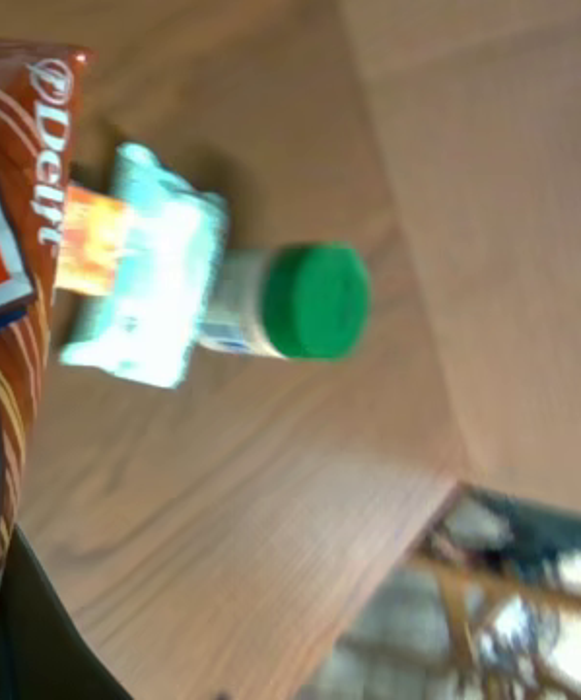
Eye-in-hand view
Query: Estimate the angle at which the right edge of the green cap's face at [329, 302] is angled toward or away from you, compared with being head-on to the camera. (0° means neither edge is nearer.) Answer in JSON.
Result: {"direction": "away", "degrees": 54}
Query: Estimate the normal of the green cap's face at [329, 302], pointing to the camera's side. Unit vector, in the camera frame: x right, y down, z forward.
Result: [0.78, 0.02, -0.62]
